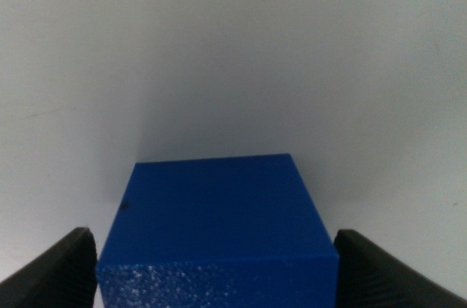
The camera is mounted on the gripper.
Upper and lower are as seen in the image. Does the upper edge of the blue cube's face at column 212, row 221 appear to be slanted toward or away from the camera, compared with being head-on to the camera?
Away from the camera
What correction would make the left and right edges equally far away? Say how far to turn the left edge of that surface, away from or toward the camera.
Turn it 3° toward the camera
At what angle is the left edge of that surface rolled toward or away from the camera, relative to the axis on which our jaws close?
4° away from the camera
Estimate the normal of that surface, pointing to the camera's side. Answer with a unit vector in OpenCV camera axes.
(-0.01, -0.91, -0.42)
